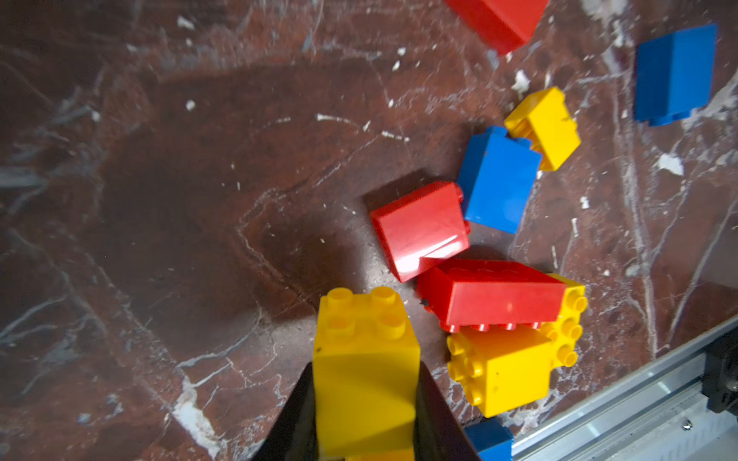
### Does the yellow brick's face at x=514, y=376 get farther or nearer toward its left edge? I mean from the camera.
nearer

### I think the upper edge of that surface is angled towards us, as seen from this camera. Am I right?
yes

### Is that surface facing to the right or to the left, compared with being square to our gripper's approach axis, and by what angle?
14 degrees to the right

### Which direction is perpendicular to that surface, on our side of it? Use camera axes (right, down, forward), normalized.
x=0.25, y=0.21, z=-0.94

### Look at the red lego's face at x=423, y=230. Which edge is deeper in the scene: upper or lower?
the lower edge

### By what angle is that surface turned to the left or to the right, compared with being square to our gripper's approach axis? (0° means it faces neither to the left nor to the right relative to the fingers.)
14 degrees to the right

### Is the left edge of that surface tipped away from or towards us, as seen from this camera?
towards us

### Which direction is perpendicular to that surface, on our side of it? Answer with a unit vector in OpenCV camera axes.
x=0.25, y=0.22, z=-0.94

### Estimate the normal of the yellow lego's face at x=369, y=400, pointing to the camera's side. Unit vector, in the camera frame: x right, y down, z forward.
x=0.10, y=0.19, z=-0.98

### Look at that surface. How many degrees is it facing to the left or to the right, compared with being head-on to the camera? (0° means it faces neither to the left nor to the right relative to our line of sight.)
8 degrees to the right

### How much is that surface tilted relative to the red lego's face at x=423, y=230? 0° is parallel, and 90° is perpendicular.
9 degrees

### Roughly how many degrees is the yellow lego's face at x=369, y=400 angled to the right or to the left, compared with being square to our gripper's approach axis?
5 degrees to the right

